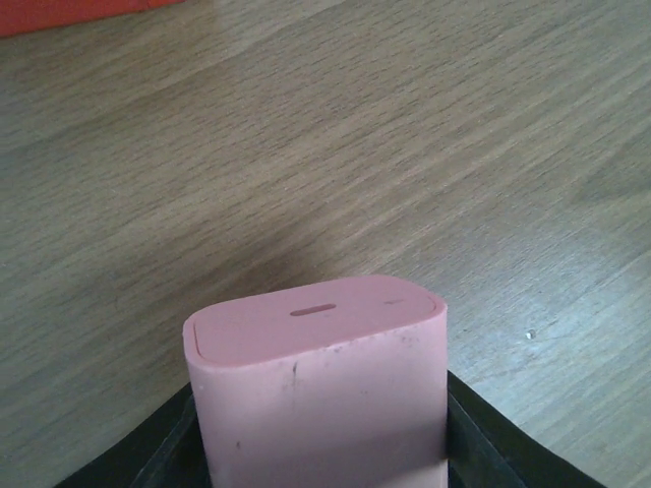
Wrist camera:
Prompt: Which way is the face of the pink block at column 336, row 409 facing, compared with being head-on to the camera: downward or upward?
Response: Downward

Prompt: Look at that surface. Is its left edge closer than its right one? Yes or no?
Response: Yes

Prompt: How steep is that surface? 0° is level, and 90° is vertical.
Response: 16 degrees

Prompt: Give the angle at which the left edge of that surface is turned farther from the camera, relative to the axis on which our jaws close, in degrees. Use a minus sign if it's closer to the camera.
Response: -15

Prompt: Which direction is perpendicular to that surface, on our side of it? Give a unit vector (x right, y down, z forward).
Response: (0.26, 0.23, -0.94)

